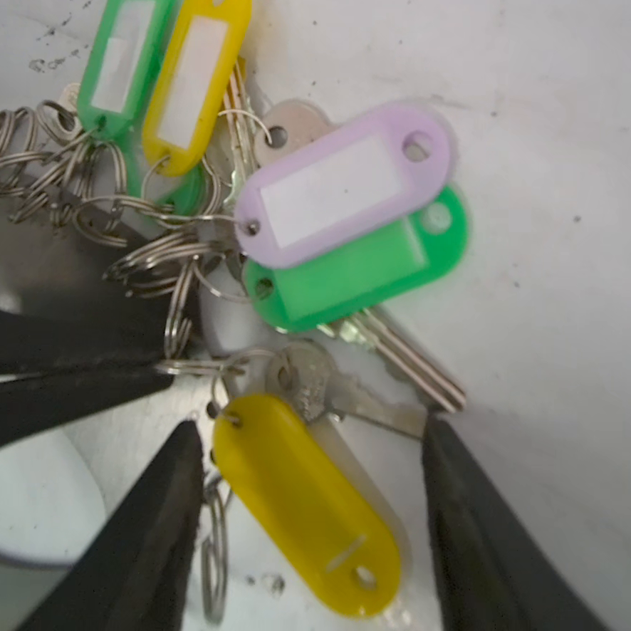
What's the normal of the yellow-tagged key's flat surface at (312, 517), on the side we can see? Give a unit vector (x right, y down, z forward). x=-0.25, y=0.16, z=-0.95
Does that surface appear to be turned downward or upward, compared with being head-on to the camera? Down.
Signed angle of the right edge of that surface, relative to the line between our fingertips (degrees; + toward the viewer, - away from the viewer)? 16
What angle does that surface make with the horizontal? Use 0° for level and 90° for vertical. 4 degrees.
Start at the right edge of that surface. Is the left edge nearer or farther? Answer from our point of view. Farther.
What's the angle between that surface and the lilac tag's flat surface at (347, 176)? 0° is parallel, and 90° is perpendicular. 13 degrees.
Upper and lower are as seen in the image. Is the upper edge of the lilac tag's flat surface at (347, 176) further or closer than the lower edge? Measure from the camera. Further.
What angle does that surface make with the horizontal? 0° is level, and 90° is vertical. 13 degrees.
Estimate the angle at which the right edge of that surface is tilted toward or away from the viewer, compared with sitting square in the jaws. 16 degrees toward.
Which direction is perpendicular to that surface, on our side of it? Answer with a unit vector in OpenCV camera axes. x=-0.25, y=-0.07, z=-0.96
